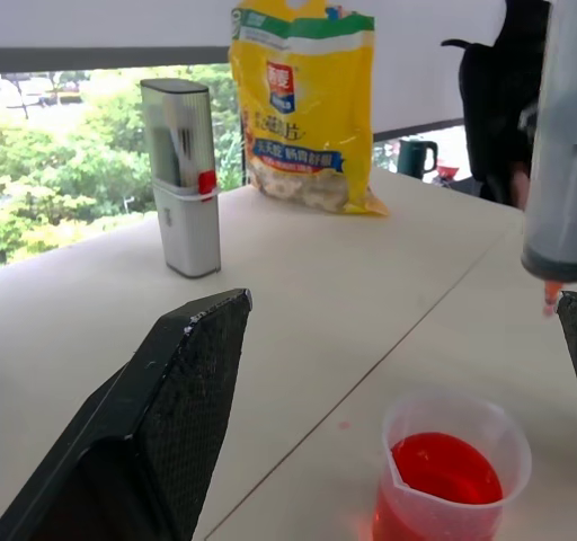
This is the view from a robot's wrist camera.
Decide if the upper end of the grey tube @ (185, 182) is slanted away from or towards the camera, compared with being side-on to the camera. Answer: towards the camera
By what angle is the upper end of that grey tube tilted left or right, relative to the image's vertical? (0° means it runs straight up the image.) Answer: 7 degrees left
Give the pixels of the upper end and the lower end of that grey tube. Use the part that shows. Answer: (173, 79) and (197, 278)
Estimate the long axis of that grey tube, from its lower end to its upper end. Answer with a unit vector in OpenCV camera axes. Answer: x=-0.03, y=-0.91, z=-0.41
